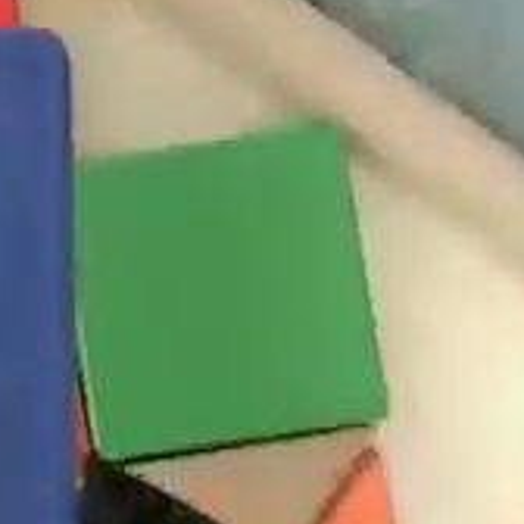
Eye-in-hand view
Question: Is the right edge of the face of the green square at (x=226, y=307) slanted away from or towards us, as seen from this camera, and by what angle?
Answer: 5 degrees away from us

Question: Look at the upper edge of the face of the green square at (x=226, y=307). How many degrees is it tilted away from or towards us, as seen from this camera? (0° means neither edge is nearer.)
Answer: 5 degrees away from us

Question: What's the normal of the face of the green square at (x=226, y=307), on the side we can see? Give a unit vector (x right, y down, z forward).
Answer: x=0.11, y=-0.13, z=-0.99

